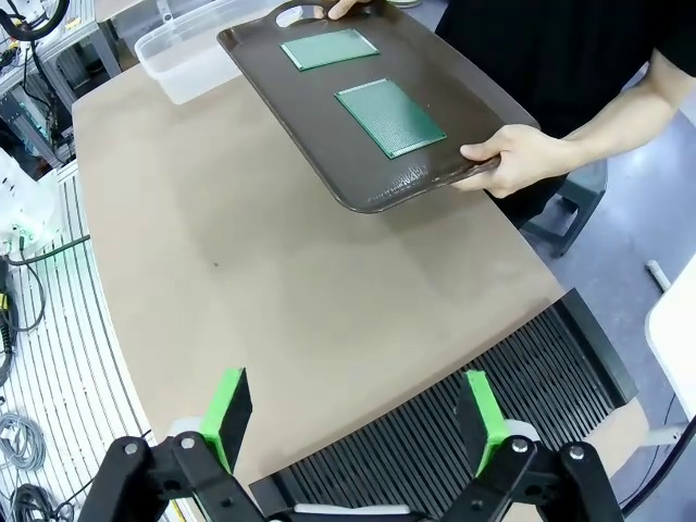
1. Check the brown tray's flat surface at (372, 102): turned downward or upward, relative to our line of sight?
upward
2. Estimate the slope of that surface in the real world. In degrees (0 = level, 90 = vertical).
3°
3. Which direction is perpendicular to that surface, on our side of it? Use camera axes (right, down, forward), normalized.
(0.03, -0.44, -0.89)
